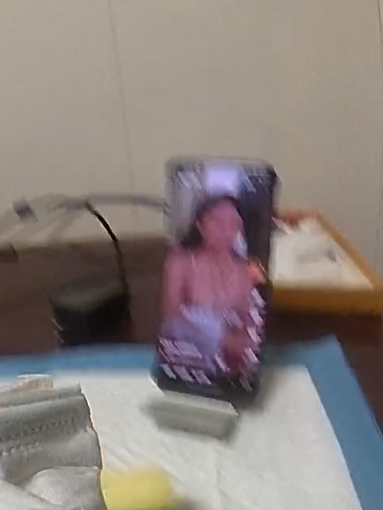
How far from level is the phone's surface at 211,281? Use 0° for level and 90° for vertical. 67°
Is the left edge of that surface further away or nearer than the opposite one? further away
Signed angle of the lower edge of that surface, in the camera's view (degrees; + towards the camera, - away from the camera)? 2
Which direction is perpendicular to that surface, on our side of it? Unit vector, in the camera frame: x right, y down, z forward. x=-0.29, y=-0.08, z=-0.95
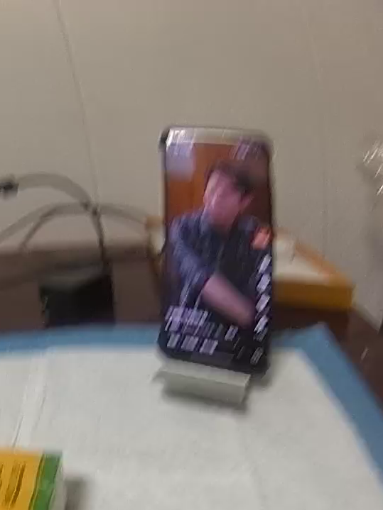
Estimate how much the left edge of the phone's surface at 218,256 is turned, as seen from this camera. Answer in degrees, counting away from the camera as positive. 5
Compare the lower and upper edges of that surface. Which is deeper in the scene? the upper edge
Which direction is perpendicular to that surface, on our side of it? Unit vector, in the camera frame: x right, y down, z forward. x=-0.15, y=-0.17, z=-0.97
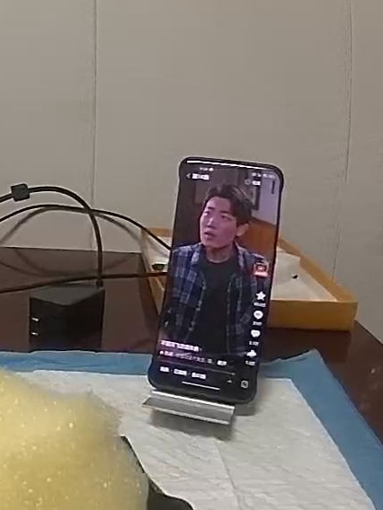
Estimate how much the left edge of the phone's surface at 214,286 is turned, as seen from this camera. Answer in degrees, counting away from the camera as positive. 4
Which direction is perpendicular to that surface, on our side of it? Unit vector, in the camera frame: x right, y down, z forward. x=-0.12, y=-0.18, z=-0.98
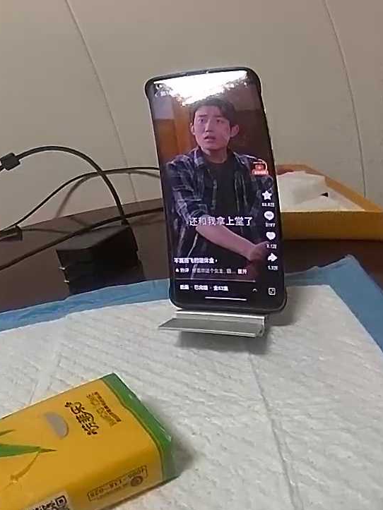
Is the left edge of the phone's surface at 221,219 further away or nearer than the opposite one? further away
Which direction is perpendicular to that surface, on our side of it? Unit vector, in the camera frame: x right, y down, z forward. x=-0.30, y=-0.05, z=-0.95
